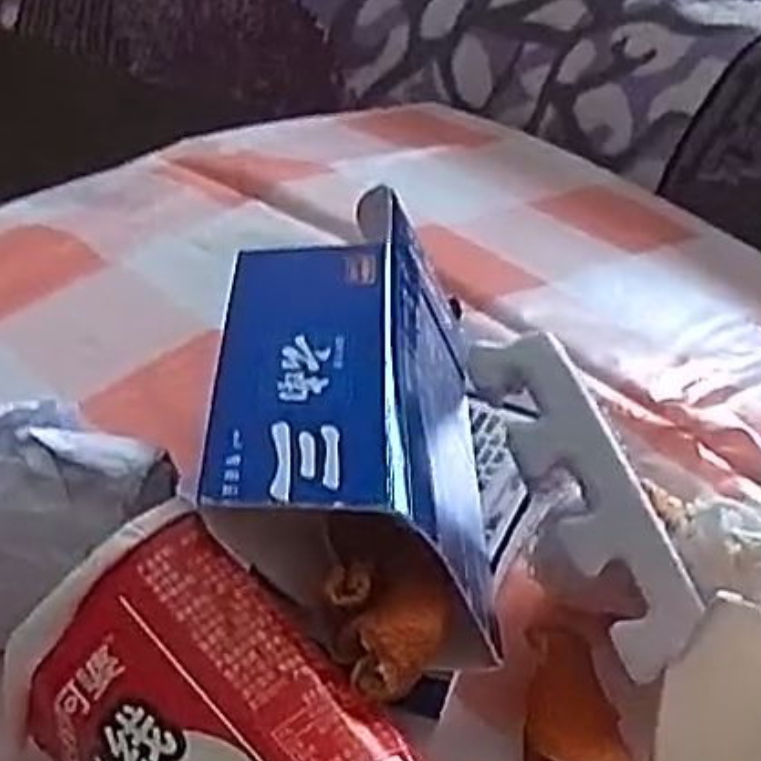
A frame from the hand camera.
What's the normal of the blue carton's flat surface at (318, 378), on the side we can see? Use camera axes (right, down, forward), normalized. [0.03, -0.79, -0.61]
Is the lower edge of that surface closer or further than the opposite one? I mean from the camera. closer
